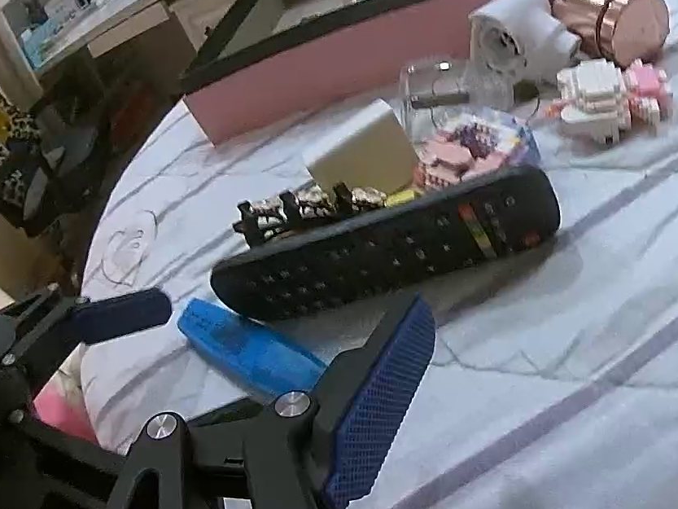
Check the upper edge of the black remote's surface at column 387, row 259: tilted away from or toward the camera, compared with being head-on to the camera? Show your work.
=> Normal (right, down, forward): (-0.16, 0.66, -0.74)
Result: Toward.
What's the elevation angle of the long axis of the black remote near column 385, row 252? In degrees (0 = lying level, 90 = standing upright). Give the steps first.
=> Ends: right column 556, row 199; left column 216, row 301
Axis, left to right (right, down, forward): (0.87, -0.27, -0.42)
Up: (-0.46, -0.57, -0.67)
Result: 2°.
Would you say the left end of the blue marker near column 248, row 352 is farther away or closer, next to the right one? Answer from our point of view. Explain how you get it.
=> Ends: left column 180, row 313; right column 319, row 386
Axis, right to left (right, down, forward): (-0.73, -0.15, 0.66)
Result: Farther away.
